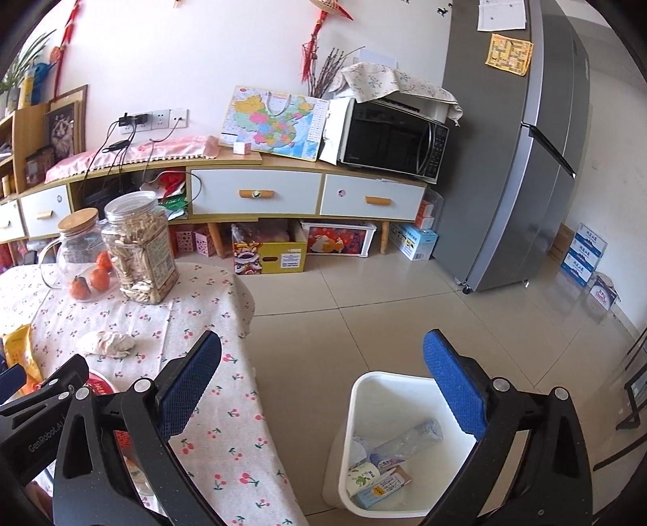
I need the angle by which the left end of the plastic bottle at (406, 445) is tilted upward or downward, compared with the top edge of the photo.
Downward by 30 deg.

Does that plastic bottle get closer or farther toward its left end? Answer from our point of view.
Farther.

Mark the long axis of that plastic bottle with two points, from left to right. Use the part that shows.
(371, 464) and (439, 424)

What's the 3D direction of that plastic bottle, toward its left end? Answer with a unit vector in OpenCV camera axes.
[-0.68, 0.71, 0.20]

